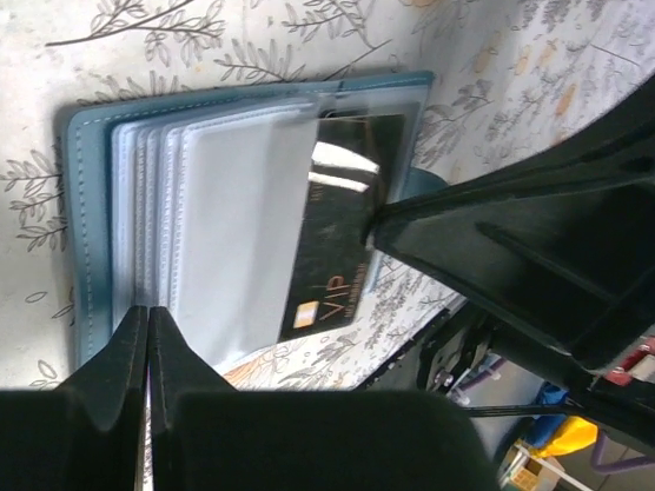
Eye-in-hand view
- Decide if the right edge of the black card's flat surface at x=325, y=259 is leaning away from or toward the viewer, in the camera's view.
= Away
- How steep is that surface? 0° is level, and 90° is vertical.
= 8°
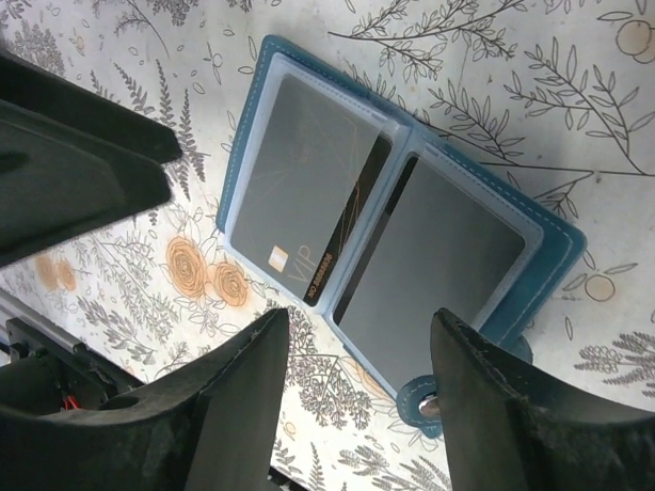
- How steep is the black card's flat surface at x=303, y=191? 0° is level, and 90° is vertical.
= 3°
